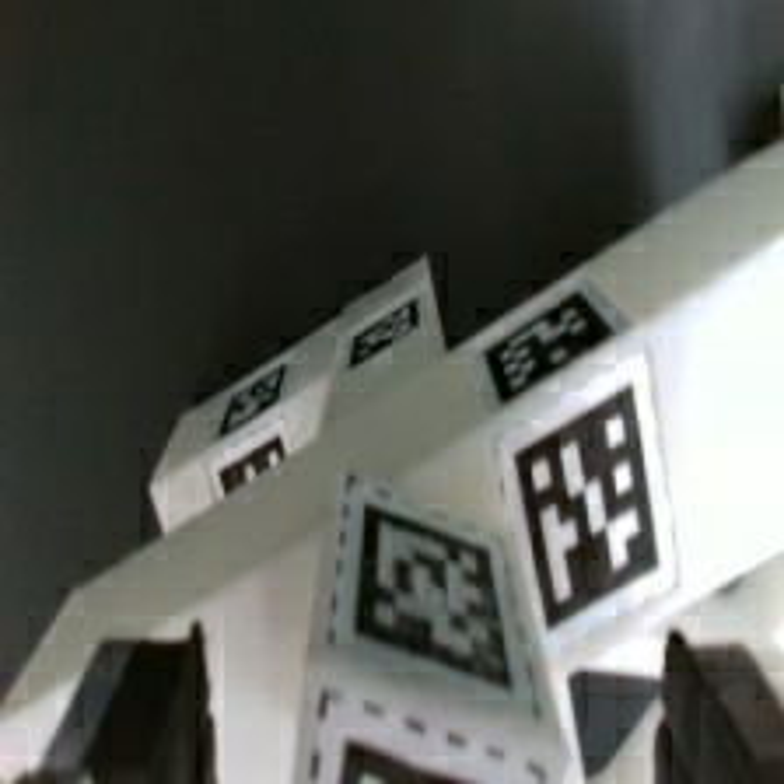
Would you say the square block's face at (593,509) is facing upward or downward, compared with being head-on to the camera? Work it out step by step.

Normal (right, down, forward): x=0.00, y=0.29, z=-0.96
Result: downward

